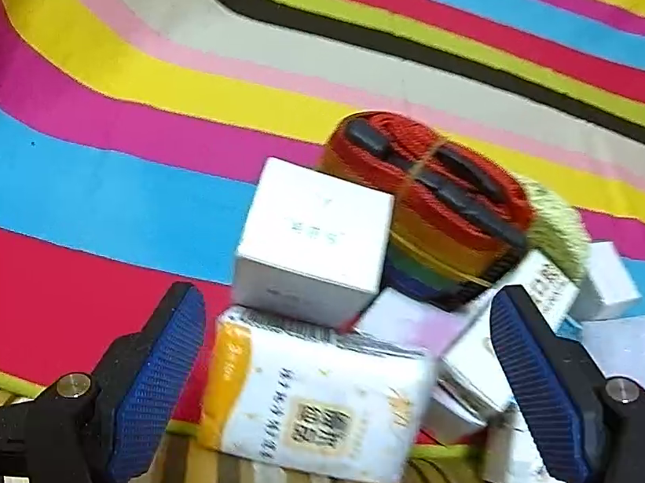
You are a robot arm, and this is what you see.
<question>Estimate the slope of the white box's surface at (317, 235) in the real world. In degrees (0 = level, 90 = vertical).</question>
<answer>14°</answer>
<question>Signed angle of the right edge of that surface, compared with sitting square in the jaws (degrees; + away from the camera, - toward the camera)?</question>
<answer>15</answer>
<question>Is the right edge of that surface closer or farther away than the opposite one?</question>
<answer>farther away</answer>
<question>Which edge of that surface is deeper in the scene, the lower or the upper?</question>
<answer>upper</answer>
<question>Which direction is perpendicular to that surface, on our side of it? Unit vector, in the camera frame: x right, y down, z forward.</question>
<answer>(0.23, -0.34, -0.91)</answer>
